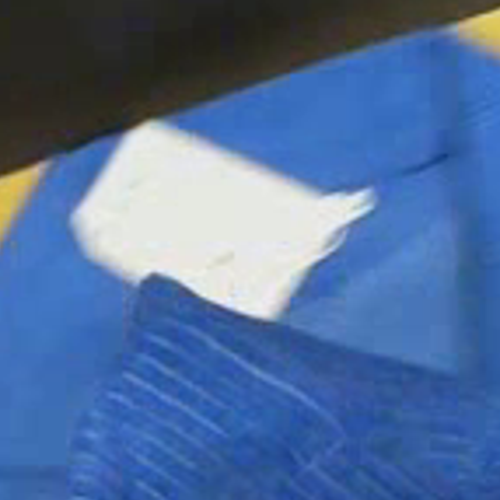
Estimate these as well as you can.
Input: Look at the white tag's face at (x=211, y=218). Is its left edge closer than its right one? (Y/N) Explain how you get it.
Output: Normal (right, down, forward): [-0.28, -0.57, -0.77]
Result: N
